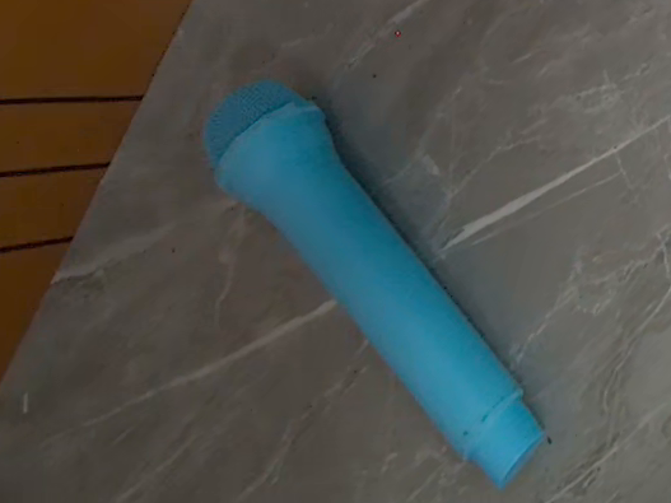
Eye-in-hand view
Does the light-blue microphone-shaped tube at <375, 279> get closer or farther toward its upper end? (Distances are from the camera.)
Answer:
Farther.
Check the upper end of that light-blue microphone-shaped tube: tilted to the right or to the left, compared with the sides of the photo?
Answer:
Left.
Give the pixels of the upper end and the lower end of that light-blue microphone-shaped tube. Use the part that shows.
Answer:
<230, 94> and <521, 466>
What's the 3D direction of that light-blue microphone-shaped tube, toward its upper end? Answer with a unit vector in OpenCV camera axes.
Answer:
x=-0.58, y=-0.71, z=0.40
